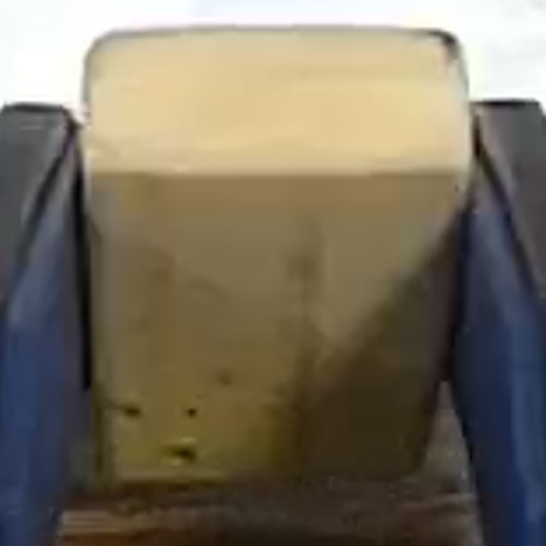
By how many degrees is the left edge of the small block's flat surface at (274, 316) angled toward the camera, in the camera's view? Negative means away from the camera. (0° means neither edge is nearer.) 1
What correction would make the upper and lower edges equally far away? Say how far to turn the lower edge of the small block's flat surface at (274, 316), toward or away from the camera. Turn it 30° toward the camera
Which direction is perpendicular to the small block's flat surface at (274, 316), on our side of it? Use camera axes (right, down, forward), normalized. [0.02, 0.49, -0.87]
